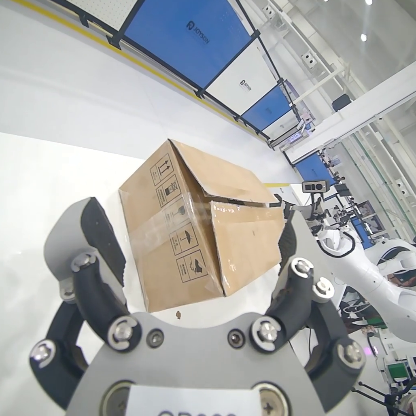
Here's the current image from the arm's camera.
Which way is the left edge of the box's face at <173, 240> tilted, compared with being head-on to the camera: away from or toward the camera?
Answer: Away from the camera.
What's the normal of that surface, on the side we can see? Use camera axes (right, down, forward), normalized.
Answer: (-0.58, -0.02, -0.82)
